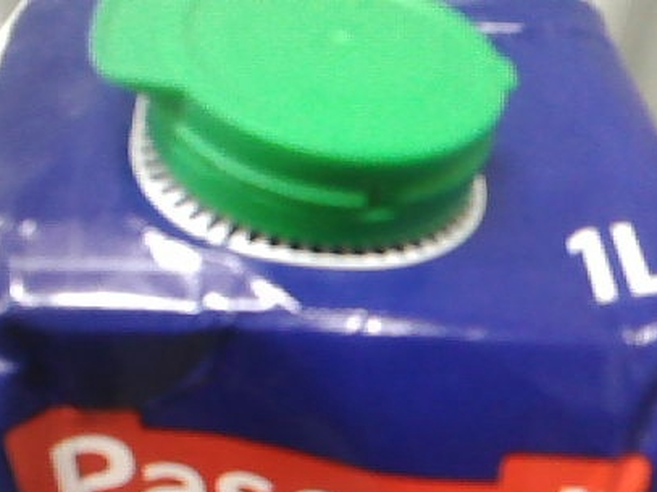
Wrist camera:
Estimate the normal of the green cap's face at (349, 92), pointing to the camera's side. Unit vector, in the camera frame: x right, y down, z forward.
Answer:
x=0.09, y=-0.69, z=-0.71
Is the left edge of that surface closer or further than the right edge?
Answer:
Closer
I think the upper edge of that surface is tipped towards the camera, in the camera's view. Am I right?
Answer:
No
